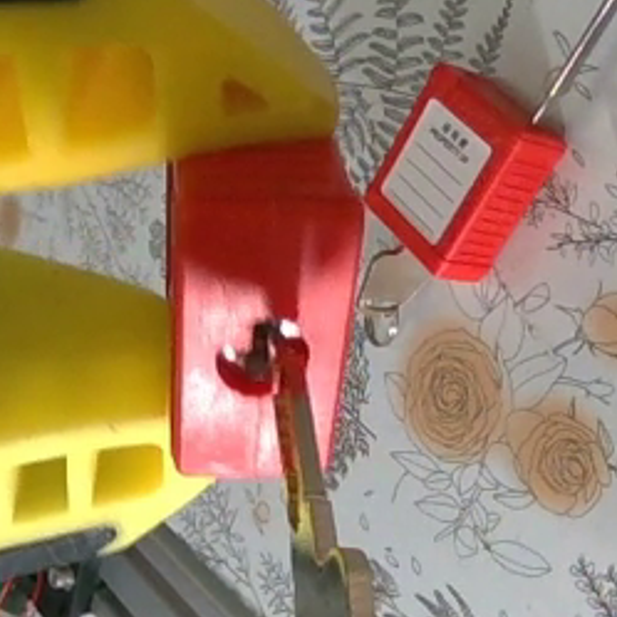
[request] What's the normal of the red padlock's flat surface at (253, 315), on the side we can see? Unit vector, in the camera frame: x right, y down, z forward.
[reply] (0.11, 0.54, -0.84)
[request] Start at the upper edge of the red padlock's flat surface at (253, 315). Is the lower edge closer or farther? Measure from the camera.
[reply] Farther.
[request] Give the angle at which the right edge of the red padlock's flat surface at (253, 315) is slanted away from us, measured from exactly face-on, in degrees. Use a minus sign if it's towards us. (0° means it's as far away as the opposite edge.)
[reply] 4
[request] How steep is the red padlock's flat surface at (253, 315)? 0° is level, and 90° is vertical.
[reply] 63 degrees.
